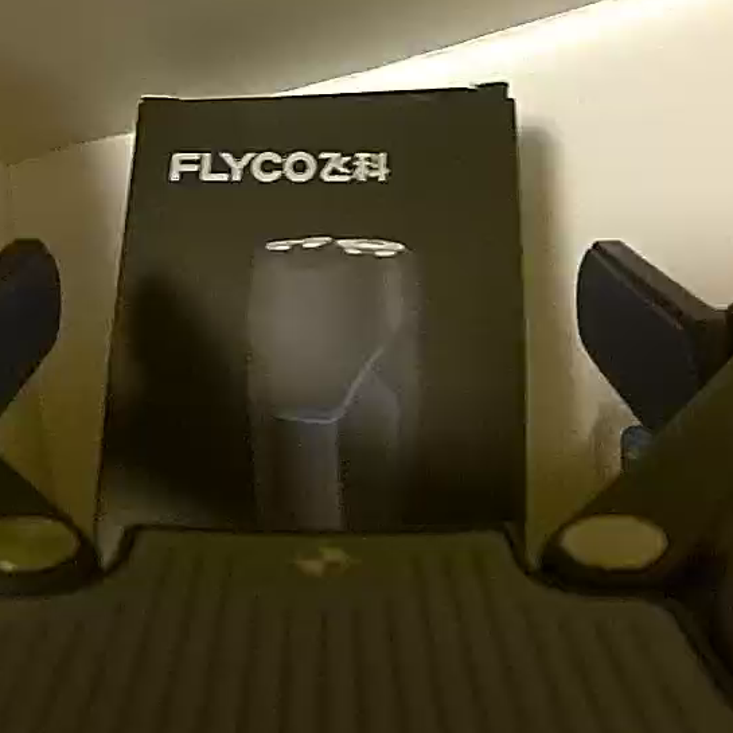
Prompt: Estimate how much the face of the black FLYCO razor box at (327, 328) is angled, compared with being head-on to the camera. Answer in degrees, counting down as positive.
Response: -12

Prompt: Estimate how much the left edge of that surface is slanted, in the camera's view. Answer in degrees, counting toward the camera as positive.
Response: -5

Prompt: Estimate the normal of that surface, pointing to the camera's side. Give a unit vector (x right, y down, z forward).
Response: (-0.05, -0.16, -0.99)

